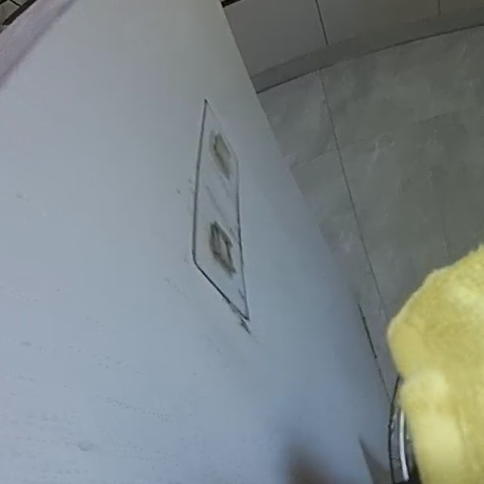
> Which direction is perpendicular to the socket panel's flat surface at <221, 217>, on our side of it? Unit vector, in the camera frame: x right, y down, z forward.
(0.88, -0.37, -0.29)
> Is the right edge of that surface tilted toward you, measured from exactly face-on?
nope
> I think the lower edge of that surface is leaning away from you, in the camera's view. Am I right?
nope
